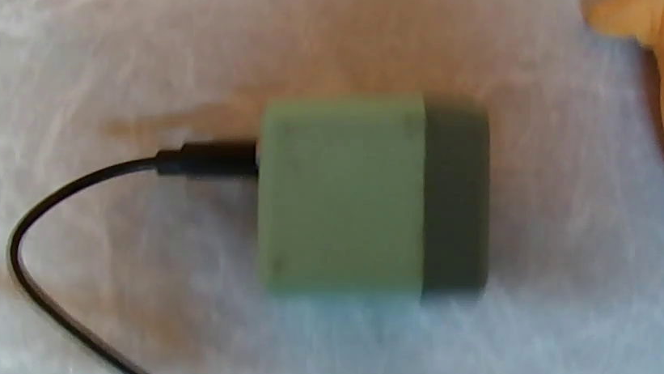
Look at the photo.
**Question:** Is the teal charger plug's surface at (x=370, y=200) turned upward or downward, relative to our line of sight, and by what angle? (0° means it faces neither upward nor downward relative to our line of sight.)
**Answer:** 6 deg up

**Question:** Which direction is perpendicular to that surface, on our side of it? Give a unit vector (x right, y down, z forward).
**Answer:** x=-0.05, y=-0.12, z=-0.99

